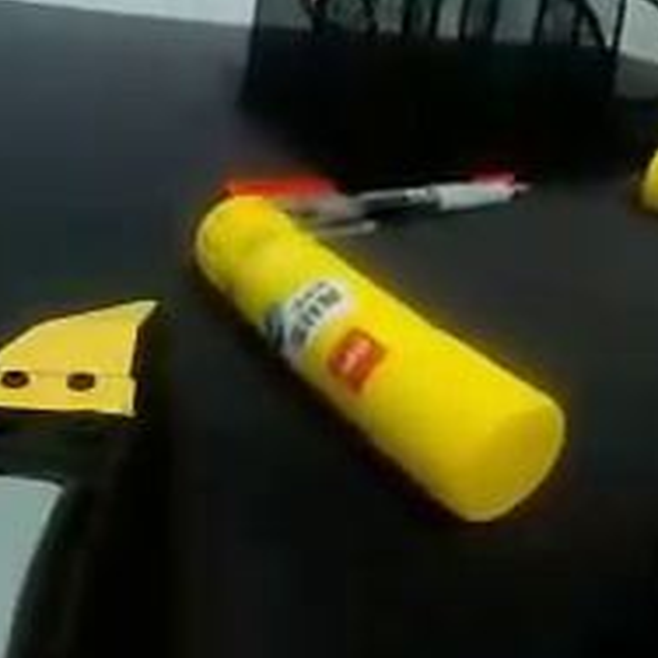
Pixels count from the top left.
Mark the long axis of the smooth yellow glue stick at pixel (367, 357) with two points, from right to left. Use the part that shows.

(539, 483) and (209, 213)

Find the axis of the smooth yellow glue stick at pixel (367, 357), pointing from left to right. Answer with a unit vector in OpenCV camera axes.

[0.53, 0.47, -0.71]

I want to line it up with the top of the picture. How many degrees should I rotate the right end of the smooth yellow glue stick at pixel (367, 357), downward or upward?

turn it upward by 39°

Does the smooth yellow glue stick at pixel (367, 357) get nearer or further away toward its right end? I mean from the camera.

nearer

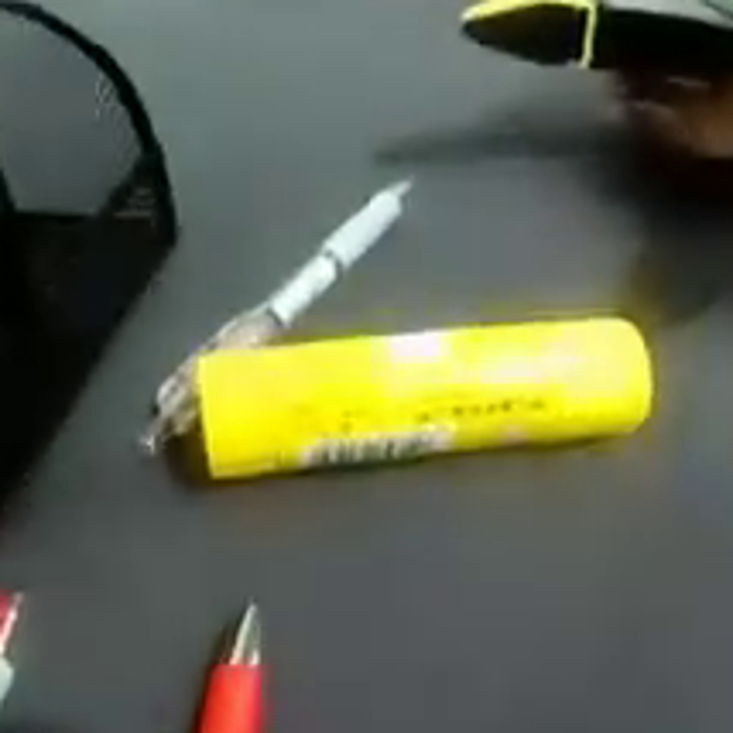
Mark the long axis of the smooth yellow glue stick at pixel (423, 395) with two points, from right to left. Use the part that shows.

(651, 376) and (193, 421)

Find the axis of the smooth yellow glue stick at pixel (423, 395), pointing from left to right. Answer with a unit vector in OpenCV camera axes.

[0.98, -0.11, 0.17]

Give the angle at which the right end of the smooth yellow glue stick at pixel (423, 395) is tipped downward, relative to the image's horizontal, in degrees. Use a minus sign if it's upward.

-6

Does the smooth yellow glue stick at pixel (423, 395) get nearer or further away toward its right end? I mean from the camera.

further away

